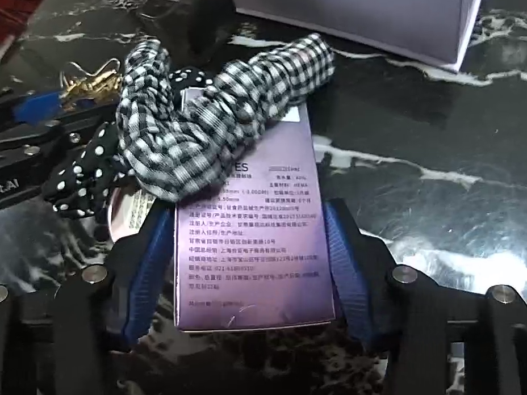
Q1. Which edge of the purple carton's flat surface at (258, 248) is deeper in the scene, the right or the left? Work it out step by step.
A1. Normal (right, down, forward): (0.18, -0.39, -0.90)
Result: The right edge.

